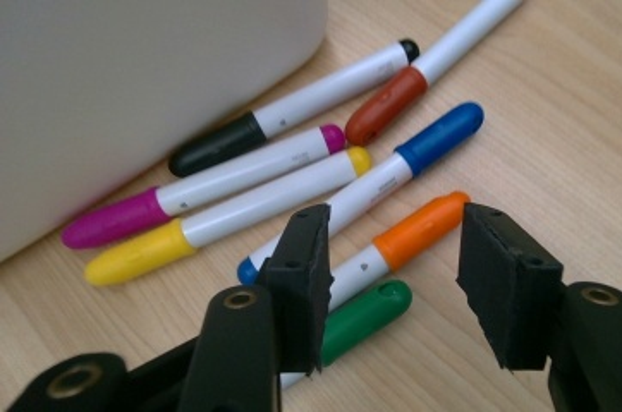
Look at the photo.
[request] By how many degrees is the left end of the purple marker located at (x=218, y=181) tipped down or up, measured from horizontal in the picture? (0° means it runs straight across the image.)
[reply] down by 22 degrees
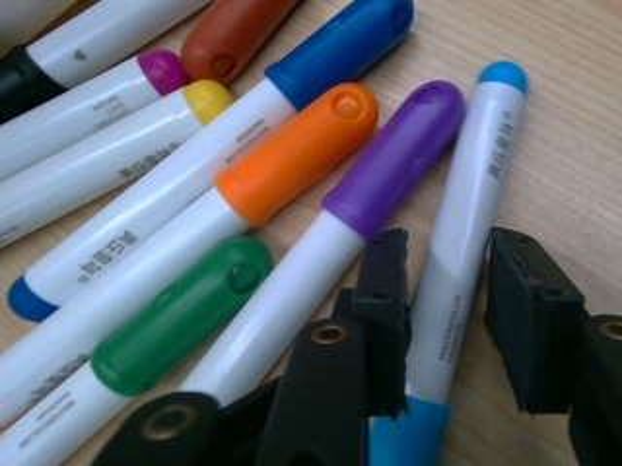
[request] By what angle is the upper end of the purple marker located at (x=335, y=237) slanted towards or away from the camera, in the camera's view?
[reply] away by 5 degrees
